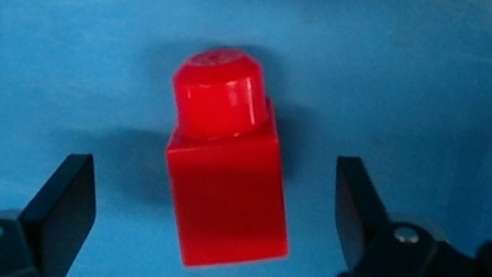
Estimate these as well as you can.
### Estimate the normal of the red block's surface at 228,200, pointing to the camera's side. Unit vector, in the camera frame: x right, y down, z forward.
(0.00, 0.42, -0.91)

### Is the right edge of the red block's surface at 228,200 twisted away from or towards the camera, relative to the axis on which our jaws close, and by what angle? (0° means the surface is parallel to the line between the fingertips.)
0°

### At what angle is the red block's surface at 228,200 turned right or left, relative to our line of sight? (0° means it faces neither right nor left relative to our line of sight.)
left by 2°

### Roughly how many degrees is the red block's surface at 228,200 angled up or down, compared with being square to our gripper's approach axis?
down by 5°

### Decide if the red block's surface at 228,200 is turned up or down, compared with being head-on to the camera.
down

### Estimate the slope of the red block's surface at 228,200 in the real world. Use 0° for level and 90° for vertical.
1°

